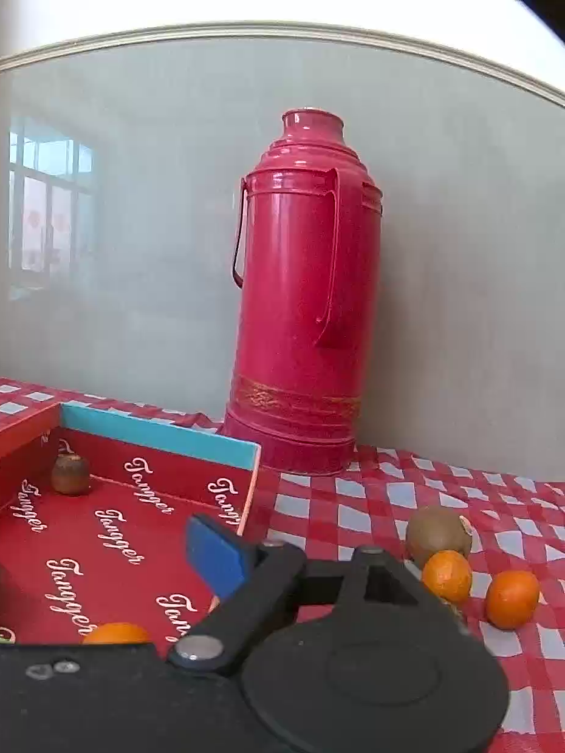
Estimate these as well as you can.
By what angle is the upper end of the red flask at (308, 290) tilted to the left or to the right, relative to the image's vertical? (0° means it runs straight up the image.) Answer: to the right by 4°
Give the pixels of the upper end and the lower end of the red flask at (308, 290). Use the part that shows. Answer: (309, 108) and (282, 471)
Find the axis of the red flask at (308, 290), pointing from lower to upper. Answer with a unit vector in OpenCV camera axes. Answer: (0.14, -0.97, -0.21)
